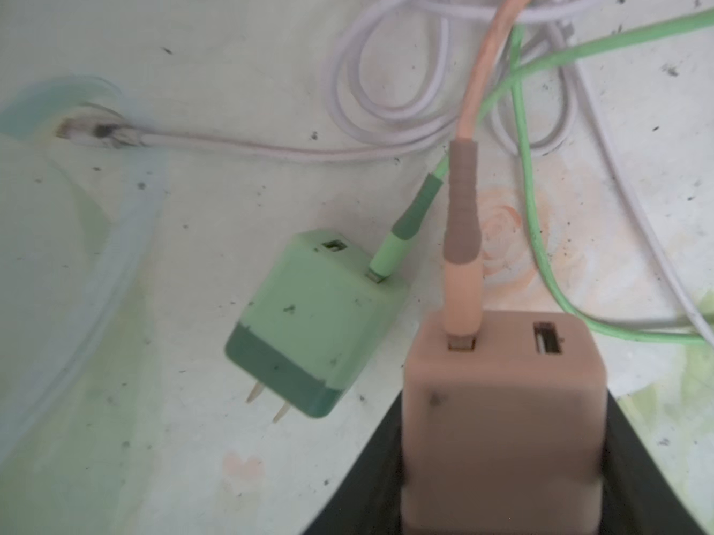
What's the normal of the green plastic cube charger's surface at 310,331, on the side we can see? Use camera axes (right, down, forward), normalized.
[-0.36, 0.18, -0.92]
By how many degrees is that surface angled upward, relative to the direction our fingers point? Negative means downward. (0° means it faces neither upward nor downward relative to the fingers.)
25
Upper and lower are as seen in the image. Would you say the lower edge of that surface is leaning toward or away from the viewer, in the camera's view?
away
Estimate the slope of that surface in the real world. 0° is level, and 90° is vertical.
3 degrees
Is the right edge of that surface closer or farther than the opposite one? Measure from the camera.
closer
